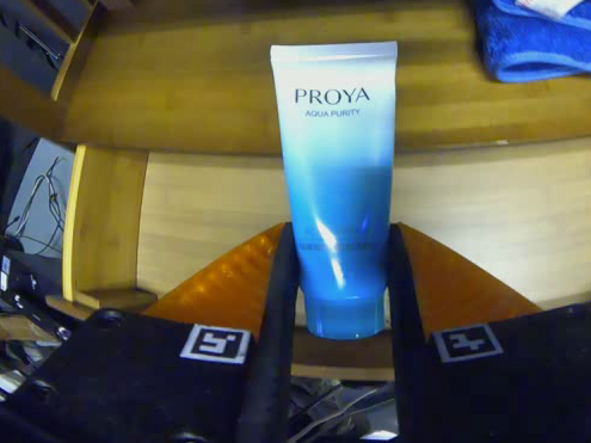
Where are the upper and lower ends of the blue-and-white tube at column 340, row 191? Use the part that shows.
column 338, row 41 and column 343, row 339
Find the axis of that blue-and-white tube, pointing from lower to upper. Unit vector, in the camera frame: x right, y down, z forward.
x=-0.05, y=-0.84, z=-0.54
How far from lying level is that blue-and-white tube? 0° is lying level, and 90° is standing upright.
36 degrees
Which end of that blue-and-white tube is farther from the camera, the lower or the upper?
Lower
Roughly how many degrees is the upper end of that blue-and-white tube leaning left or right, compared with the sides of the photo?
Left by 1 degree
